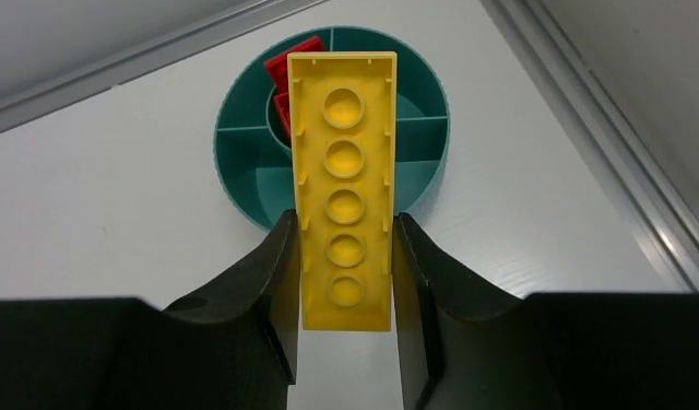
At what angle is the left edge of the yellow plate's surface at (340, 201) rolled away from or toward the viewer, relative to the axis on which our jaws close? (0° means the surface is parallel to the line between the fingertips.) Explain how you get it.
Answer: Normal (right, down, forward): x=0.01, y=0.35, z=-0.94
Line between the fingertips: x=1.00, y=-0.01, z=-0.01
Result: toward the viewer by 1 degree
